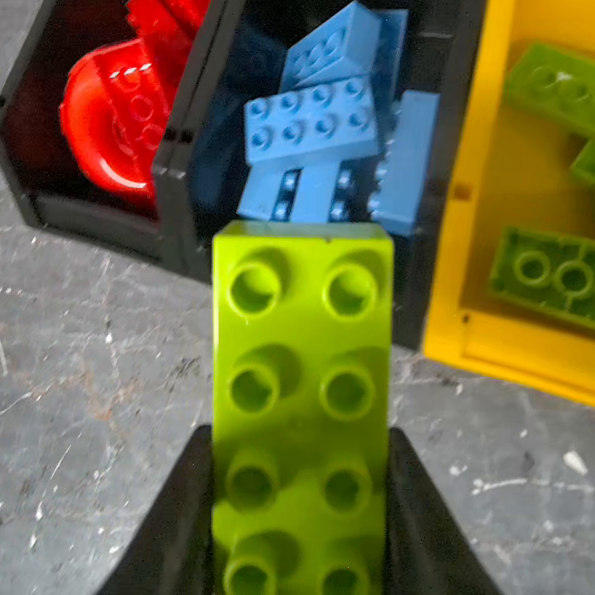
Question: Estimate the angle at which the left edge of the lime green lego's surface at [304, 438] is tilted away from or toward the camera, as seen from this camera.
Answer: 2 degrees away from the camera

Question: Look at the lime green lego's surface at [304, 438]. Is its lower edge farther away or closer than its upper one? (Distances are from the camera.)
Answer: farther away

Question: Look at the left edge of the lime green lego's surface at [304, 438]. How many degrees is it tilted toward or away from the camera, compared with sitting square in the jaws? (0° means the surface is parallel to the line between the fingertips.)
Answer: 3 degrees away from the camera

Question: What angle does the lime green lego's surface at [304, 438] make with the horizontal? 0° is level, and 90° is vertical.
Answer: 22 degrees

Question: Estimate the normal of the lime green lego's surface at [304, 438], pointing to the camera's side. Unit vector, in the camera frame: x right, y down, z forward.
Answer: [-0.04, 0.20, -0.98]

